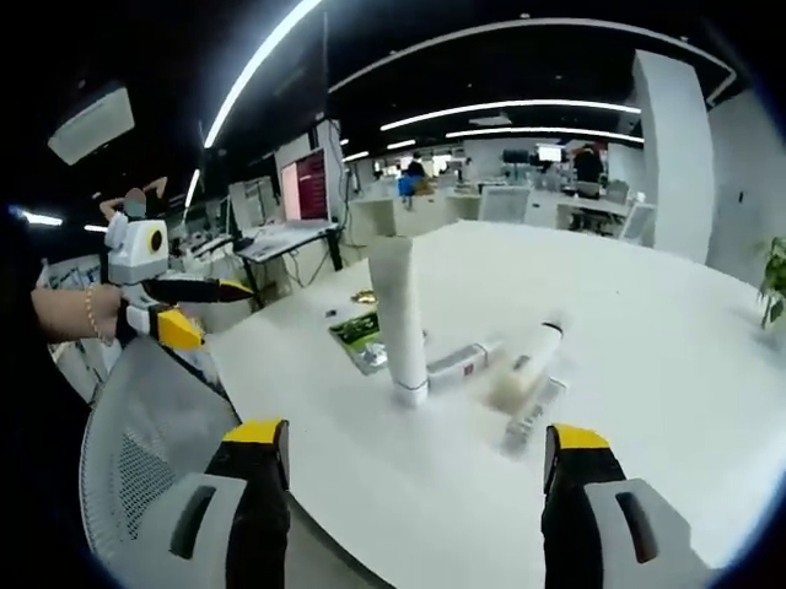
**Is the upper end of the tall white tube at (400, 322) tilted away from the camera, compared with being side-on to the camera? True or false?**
false

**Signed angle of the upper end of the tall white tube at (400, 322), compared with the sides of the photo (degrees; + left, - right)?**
10

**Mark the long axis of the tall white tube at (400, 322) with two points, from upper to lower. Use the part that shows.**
(386, 238) and (414, 405)

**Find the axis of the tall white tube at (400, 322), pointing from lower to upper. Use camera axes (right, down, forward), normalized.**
[-0.15, -0.90, -0.40]

